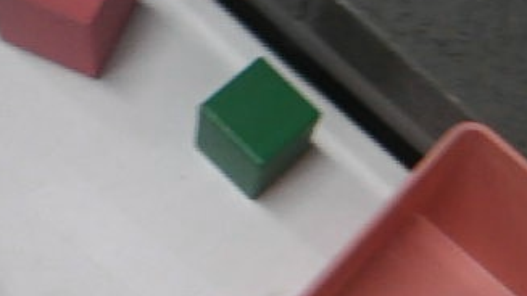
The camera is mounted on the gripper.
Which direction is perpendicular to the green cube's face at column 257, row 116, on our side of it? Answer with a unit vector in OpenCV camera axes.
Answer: (0.11, -0.38, -0.92)
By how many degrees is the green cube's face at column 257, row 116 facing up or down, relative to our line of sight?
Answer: 25 degrees up
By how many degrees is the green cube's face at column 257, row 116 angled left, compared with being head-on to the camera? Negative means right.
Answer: -6
